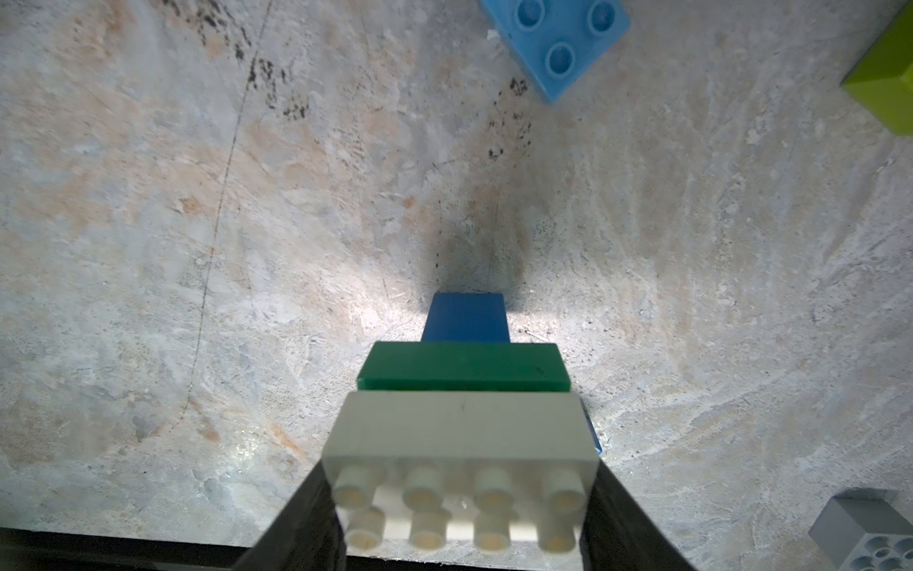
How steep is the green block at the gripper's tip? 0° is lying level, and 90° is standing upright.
2°.
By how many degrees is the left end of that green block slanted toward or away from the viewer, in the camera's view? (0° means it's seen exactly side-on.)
0°.
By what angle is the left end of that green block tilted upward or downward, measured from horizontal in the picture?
0°.
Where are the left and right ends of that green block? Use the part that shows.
(358, 367) and (568, 367)
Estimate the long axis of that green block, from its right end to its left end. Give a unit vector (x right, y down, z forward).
(-1.00, 0.00, 0.02)
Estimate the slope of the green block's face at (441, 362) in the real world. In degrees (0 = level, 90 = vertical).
84°.
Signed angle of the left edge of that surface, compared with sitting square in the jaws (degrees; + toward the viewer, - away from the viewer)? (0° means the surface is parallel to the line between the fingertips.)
-1
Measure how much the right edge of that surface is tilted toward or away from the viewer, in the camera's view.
5° toward.
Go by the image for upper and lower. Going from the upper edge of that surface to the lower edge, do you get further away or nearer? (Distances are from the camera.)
Nearer.
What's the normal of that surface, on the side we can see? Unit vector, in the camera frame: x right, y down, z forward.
(-0.03, -0.87, -0.49)
